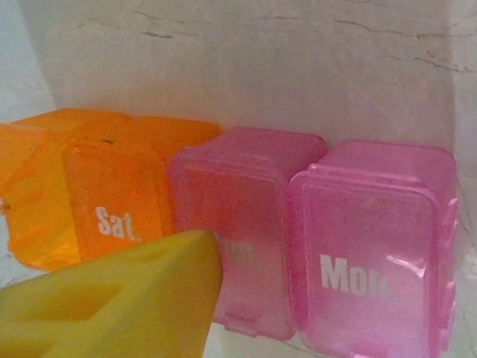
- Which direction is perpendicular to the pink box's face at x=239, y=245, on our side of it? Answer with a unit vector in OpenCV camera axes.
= (-0.54, 0.37, -0.75)
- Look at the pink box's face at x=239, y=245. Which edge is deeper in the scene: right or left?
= left
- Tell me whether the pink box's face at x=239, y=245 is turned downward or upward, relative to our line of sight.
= down
